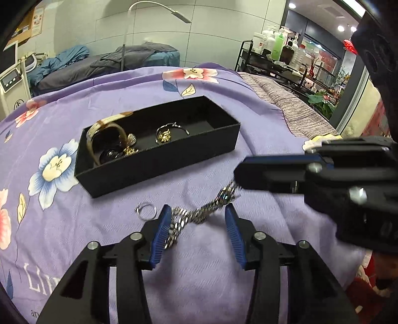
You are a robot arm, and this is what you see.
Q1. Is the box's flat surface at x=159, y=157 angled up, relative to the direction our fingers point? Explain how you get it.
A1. Normal (right, down, forward): (0.45, 0.65, -0.61)
Fingers: (-0.01, -0.22, 0.97)
Result: No

